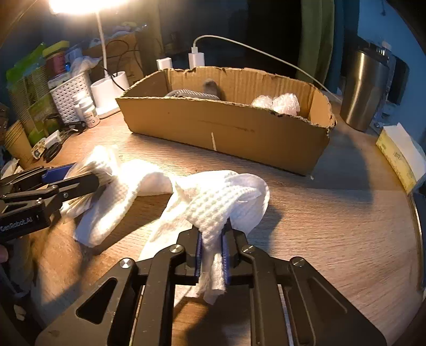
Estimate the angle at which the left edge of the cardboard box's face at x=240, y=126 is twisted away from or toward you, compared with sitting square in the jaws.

away from me by 23°

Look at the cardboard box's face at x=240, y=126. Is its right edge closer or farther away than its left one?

closer

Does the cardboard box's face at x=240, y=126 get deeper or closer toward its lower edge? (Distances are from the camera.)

deeper

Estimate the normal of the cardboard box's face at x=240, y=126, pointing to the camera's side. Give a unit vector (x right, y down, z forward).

(-0.38, 0.80, -0.46)

